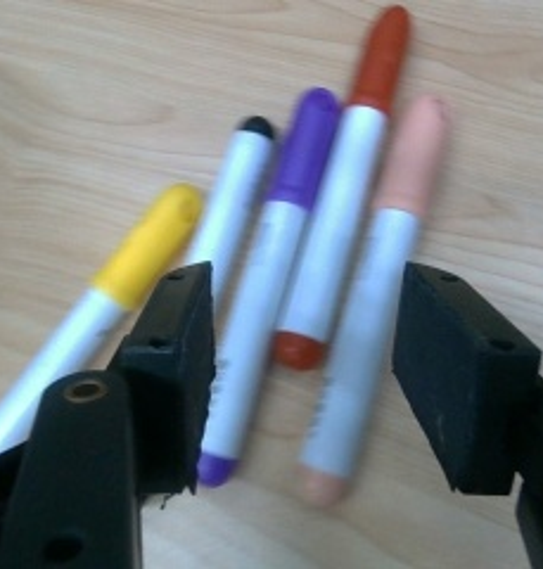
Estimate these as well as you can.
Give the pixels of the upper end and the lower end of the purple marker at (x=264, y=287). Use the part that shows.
(x=322, y=89) and (x=205, y=485)
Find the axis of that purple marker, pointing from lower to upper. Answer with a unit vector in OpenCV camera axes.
(0.27, -0.93, 0.25)
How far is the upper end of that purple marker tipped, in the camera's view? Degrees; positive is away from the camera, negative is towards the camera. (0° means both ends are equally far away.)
16
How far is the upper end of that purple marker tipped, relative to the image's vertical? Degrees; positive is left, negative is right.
-16
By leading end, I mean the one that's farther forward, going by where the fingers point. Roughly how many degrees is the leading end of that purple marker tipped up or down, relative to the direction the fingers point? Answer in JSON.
{"direction": "up", "degrees": 58}
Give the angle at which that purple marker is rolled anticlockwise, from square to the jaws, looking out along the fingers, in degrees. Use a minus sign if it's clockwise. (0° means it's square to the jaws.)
-19
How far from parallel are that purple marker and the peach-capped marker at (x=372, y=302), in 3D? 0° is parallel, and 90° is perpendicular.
2°
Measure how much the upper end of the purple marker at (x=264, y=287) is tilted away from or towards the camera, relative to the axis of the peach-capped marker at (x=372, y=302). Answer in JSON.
{"direction": "none", "degrees": 0}
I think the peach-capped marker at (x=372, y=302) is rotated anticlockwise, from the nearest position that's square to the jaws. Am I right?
no
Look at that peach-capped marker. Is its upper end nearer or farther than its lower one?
farther
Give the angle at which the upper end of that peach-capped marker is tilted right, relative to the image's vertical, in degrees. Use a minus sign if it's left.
15
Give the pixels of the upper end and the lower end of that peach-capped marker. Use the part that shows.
(x=428, y=96) and (x=316, y=504)
